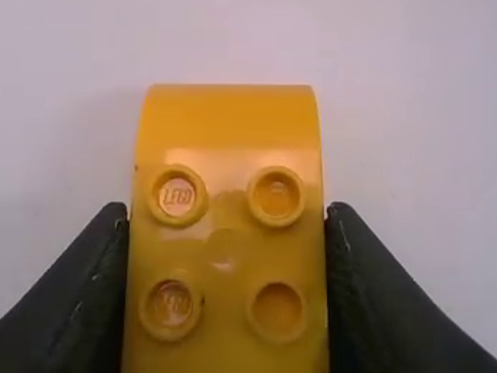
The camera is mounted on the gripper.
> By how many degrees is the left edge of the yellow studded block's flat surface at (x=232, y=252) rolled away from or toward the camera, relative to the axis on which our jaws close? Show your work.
Normal (right, down, forward): x=0.01, y=-0.10, z=-1.00
Line between the fingertips: x=1.00, y=-0.01, z=0.05
Result: 2 deg away
